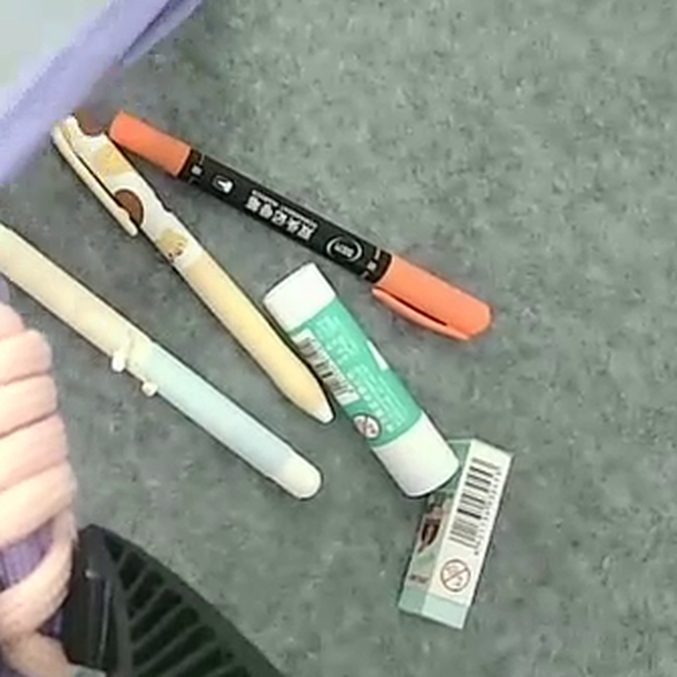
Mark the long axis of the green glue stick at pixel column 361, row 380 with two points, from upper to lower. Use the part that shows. column 285, row 278 and column 440, row 488
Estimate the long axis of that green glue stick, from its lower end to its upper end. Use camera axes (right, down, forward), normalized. (-0.57, -0.80, -0.17)
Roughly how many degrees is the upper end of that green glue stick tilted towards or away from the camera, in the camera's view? 13 degrees towards
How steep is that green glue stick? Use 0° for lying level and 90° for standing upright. 2 degrees
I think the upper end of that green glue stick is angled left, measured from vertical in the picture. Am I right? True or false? true
